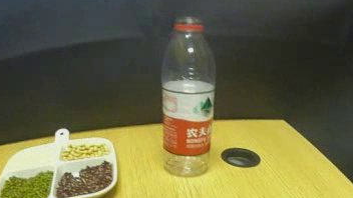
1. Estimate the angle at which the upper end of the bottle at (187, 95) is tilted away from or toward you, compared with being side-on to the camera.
Toward by 7 degrees
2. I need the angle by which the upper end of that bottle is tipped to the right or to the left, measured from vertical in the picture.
Right by 3 degrees
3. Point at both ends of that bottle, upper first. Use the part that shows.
(189, 17) and (182, 175)
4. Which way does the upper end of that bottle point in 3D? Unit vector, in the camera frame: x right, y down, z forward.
(0.04, -0.99, -0.13)
